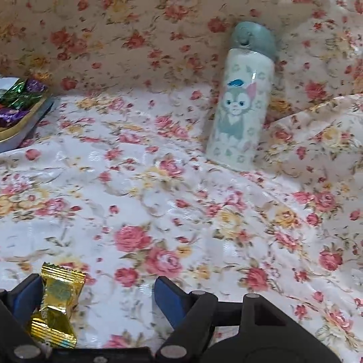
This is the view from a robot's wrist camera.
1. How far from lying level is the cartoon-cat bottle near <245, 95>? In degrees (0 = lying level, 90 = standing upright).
70 degrees
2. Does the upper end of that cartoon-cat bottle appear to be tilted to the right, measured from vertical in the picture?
yes
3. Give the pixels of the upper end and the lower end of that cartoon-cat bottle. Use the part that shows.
<255, 23> and <228, 167>
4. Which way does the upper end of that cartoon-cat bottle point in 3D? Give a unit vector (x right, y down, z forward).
[0.26, -0.92, -0.28]
